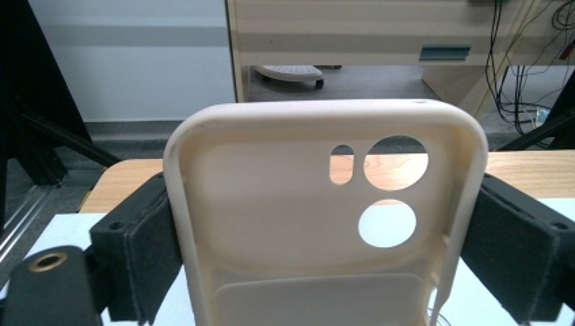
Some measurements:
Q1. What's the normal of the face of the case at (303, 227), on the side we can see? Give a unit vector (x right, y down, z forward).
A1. x=0.06, y=0.40, z=-0.91

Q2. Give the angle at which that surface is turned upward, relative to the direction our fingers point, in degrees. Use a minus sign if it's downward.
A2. -6

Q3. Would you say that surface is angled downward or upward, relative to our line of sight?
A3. Down.

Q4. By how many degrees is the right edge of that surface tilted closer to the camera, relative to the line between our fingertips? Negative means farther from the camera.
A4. -4

